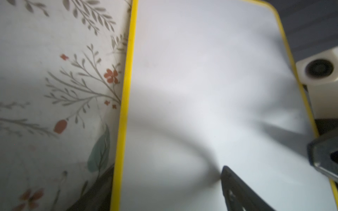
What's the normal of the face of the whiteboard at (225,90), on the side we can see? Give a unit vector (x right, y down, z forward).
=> (0.16, -0.24, -0.96)
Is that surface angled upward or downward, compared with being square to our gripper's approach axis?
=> upward
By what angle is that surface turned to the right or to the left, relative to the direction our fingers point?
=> 12 degrees to the right
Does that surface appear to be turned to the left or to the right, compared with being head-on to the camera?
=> to the right
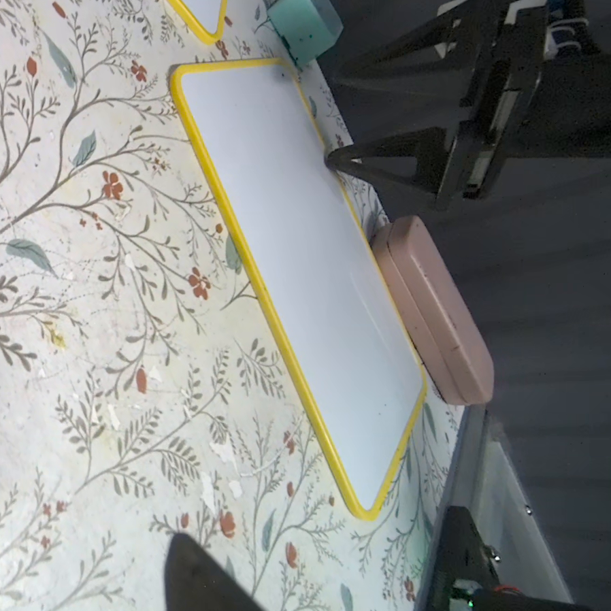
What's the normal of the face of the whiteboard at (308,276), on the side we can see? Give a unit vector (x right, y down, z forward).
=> (0.90, -0.25, -0.35)
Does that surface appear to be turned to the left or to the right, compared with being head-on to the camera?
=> to the right
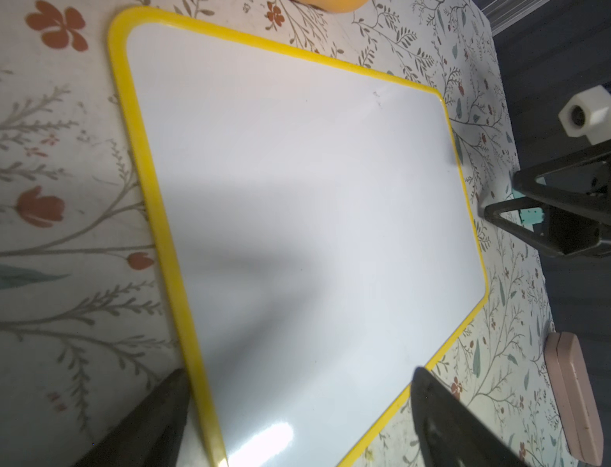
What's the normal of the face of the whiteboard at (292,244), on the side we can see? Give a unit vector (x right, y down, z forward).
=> (0.61, -0.14, -0.78)
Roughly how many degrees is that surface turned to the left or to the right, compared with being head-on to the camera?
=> 35 degrees to the right
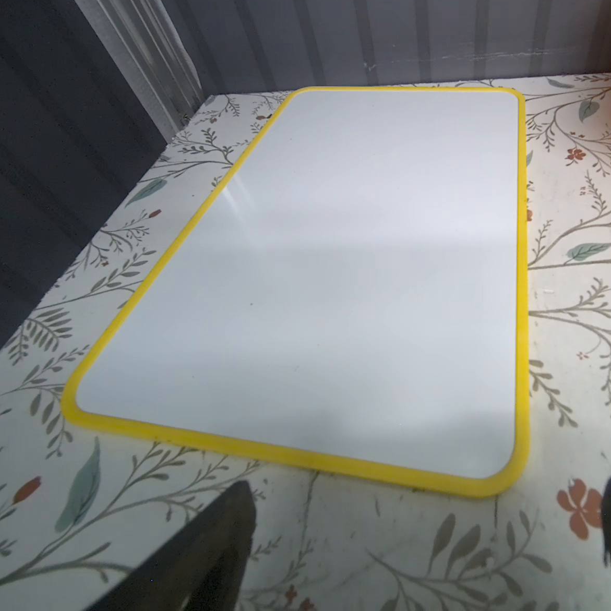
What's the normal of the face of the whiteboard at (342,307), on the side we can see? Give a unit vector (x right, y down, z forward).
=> (-0.33, -0.59, -0.74)
